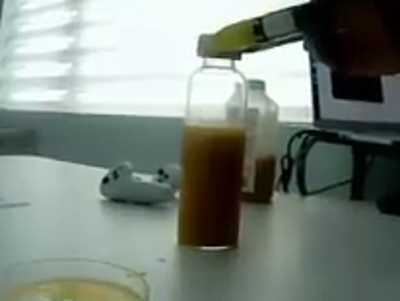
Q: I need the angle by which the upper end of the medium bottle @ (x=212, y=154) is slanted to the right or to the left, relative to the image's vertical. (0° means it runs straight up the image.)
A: to the right by 5 degrees
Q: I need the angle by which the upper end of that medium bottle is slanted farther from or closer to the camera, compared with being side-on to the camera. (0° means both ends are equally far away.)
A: closer to the camera by 3 degrees
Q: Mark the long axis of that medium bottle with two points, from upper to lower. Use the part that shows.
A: (x=220, y=60) and (x=204, y=247)
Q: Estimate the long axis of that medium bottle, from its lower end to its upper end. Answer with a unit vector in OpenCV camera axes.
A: [0.08, -1.00, -0.04]
